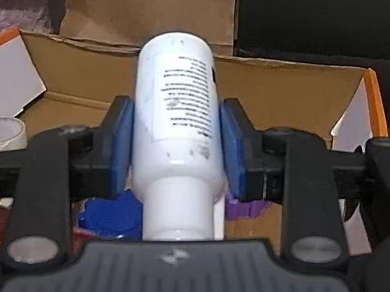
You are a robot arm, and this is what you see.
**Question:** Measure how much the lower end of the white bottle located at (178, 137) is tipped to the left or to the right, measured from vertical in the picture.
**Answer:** 1° right

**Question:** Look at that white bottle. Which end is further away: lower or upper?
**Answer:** Upper

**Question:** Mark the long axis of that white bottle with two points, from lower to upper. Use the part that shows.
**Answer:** (180, 240) and (176, 32)

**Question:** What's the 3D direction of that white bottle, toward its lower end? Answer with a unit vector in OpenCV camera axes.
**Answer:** [0.04, 0.73, -0.68]

